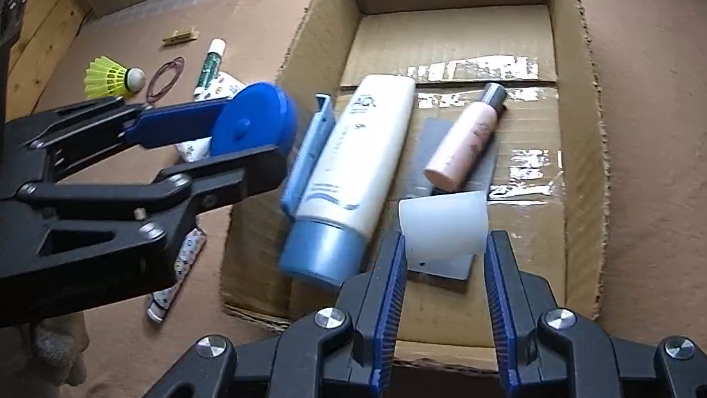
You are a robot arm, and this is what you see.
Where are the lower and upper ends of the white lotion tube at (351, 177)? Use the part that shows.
(310, 284) and (396, 71)
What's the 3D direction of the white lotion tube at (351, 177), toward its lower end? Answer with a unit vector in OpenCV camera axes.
[-0.33, 0.86, -0.39]
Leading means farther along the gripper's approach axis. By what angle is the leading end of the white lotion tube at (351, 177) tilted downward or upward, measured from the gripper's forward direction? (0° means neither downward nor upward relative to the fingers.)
Upward by 39 degrees
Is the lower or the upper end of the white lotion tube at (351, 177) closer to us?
The lower end
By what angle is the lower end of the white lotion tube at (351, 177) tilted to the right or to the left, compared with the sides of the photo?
To the left by 22 degrees
